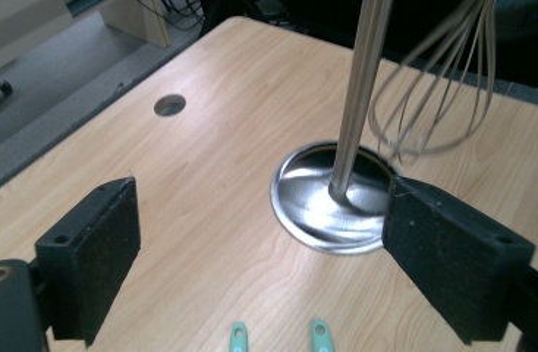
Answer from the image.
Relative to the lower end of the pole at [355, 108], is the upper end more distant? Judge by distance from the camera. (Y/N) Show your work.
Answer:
Ends: upper [379, 0]; lower [334, 201]
Axis, lower to upper (right, down, forward): [-0.05, -0.58, -0.81]
Result: N
